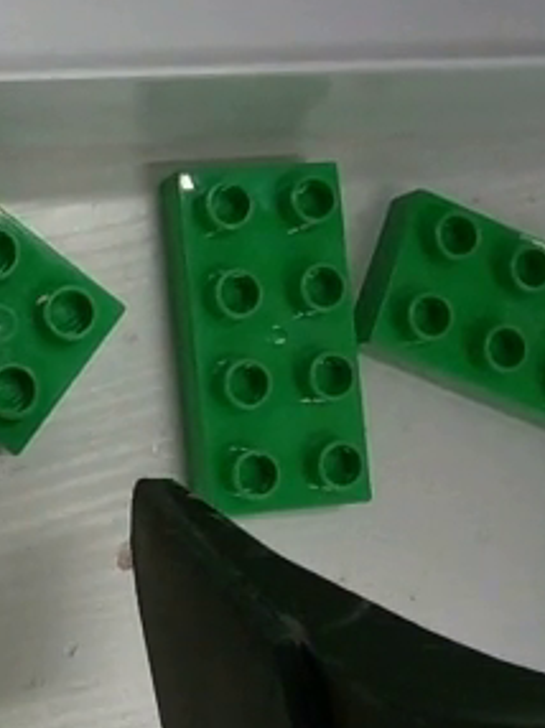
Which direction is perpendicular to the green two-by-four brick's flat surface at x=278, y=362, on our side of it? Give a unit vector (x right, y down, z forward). [0.38, -0.07, -0.92]
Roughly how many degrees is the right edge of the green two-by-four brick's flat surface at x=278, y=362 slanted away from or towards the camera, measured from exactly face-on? away by 23 degrees
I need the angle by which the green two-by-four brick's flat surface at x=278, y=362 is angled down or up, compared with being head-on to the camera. up by 4 degrees
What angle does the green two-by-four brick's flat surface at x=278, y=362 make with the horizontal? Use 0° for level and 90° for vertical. 2 degrees
